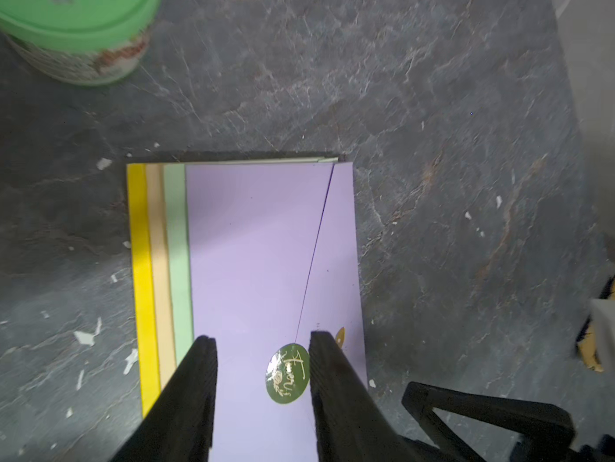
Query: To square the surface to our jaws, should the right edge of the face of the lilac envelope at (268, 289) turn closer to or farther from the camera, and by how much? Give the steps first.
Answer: Normal (right, down, forward): [0.54, 0.07, -0.84]
Line between the fingertips: [0.99, -0.01, 0.14]
Result: turn it closer to the camera by 24 deg
